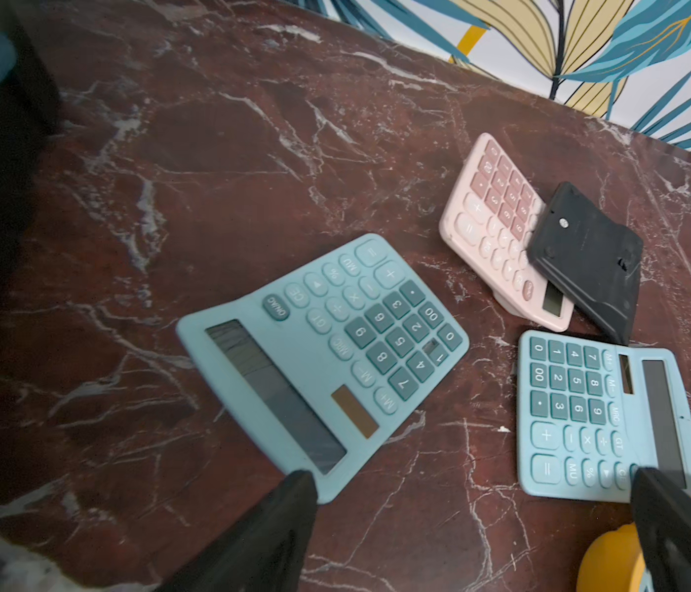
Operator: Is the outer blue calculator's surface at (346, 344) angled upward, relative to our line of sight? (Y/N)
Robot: Y
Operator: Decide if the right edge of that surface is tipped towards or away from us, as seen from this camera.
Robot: away from us
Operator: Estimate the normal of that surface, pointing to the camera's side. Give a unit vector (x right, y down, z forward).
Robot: (0.17, -0.47, -0.87)
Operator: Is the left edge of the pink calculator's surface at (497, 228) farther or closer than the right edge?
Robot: closer
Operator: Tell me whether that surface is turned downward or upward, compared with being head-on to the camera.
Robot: upward
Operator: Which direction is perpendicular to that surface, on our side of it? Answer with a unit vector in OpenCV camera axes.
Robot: (0.38, -0.20, -0.90)
